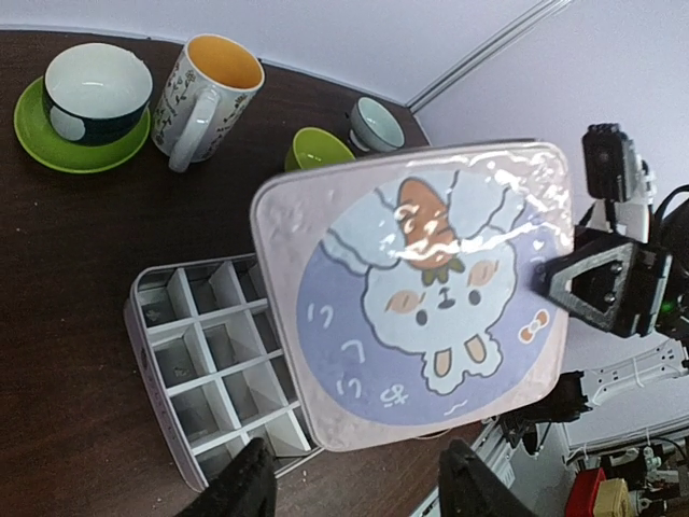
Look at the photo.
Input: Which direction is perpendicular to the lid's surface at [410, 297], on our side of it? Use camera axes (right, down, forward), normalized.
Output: [0.09, 0.20, -0.98]
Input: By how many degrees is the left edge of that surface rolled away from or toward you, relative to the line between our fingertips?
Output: Toward me by 7 degrees
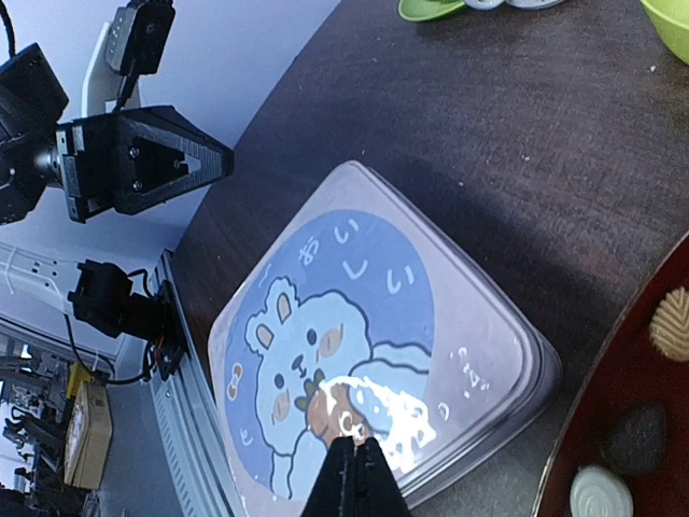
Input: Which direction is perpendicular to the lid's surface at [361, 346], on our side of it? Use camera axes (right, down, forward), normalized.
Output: [-0.66, -0.38, -0.65]
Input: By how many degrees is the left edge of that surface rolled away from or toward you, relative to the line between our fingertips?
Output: Away from me by 39 degrees
